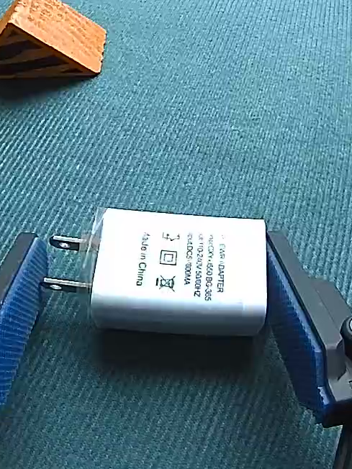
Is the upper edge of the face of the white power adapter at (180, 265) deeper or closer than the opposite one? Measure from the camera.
Deeper
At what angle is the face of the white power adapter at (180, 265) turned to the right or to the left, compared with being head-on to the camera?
4° to the right
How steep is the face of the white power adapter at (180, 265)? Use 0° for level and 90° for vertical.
6°
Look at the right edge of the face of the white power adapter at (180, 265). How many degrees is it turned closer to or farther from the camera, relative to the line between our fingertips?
1° farther from the camera
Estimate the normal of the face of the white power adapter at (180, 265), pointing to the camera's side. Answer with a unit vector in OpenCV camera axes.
(0.06, -0.39, -0.92)
